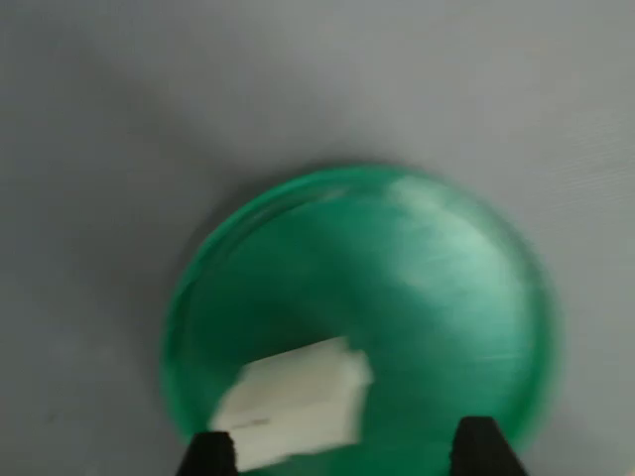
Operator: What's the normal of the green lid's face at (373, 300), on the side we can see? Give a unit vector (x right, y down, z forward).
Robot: (-0.01, 0.28, -0.96)
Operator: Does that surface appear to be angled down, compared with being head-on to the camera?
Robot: yep
